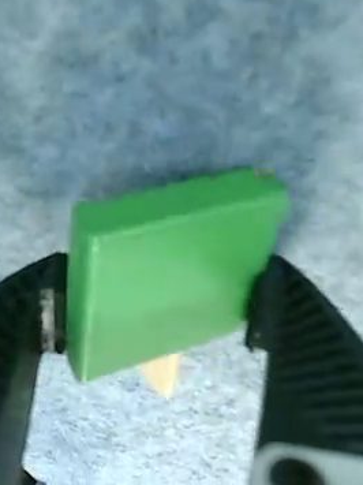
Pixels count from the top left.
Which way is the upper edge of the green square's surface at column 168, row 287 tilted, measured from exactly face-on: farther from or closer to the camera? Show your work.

Normal (right, down, forward): x=0.43, y=0.66, z=-0.61
Result: Closer to the camera

